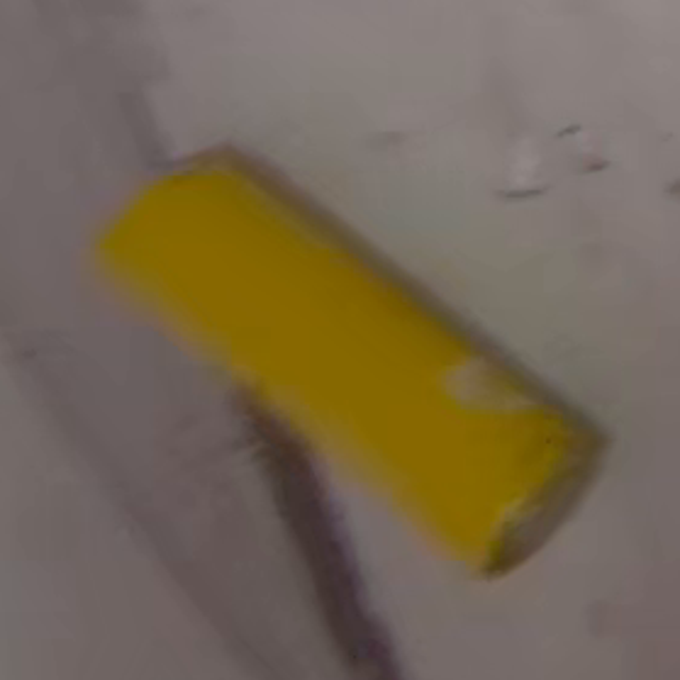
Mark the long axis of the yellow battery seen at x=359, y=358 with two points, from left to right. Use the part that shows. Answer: x=155, y=180 and x=553, y=527
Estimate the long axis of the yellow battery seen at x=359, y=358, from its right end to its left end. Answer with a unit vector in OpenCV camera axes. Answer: x=-0.64, y=-0.63, z=0.43
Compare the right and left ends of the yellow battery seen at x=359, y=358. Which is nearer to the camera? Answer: Right
